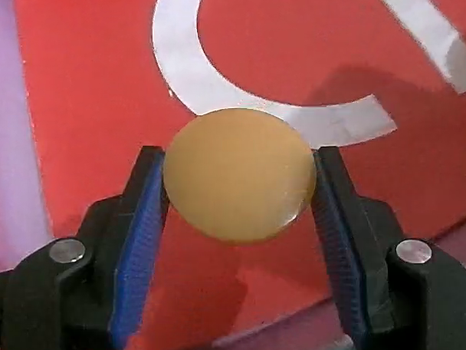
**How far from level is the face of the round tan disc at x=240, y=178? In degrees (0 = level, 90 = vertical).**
6°.

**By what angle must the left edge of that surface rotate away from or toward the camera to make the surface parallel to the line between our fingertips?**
Turn it away from the camera by 2°.

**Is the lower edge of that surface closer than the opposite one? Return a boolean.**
True

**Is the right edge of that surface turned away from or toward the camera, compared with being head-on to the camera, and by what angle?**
Away by 4°.

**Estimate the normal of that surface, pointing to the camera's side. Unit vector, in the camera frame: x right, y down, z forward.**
x=0.05, y=-0.32, z=-0.95

